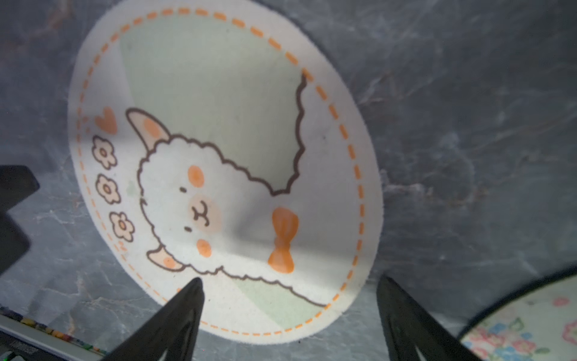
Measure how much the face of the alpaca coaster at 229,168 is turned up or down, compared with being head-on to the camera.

down by 18 degrees

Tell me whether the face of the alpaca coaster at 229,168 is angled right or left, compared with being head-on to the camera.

left

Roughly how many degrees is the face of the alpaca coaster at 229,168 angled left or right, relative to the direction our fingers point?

left by 14 degrees

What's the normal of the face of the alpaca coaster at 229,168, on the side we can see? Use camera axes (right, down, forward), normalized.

[-0.24, 0.32, -0.92]

